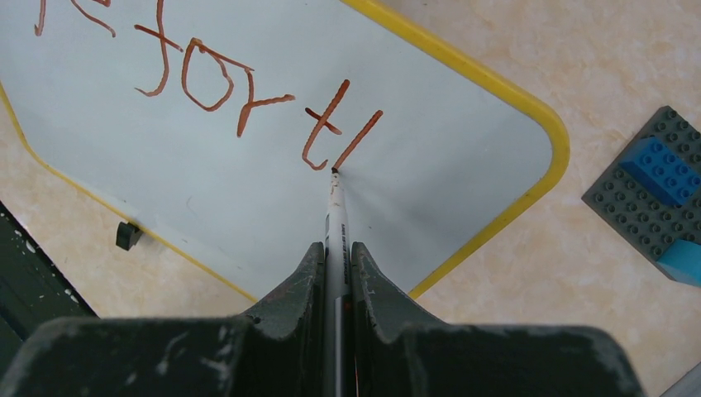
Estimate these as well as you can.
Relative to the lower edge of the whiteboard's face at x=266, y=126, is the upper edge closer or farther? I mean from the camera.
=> closer
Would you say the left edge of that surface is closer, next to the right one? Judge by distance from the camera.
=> no
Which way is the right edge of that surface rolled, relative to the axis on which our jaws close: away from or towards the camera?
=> towards
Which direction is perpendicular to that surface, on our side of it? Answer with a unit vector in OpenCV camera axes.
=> [-0.39, 0.61, -0.69]
